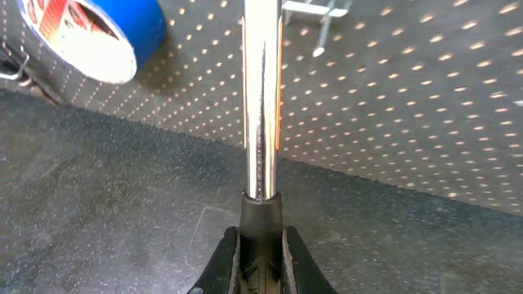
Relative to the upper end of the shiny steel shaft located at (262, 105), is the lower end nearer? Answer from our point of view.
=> no
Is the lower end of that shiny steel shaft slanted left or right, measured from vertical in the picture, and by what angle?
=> 0°
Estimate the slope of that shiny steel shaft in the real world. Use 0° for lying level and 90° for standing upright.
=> 48°
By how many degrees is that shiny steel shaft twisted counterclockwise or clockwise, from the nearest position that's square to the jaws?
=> counterclockwise by 1°
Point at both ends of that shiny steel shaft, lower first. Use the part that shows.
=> (262, 199) and (262, 0)
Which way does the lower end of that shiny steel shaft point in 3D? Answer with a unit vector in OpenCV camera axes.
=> (0.00, 0.93, 0.38)
